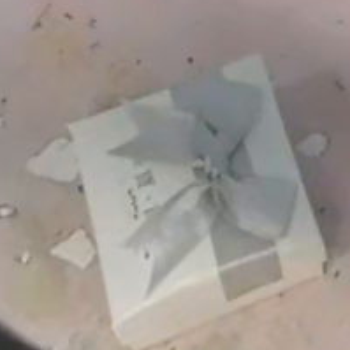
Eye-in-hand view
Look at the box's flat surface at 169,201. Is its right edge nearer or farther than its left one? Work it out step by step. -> Normal (right, down, forward): x=-0.23, y=-0.39, z=-0.89
Result: Nearer
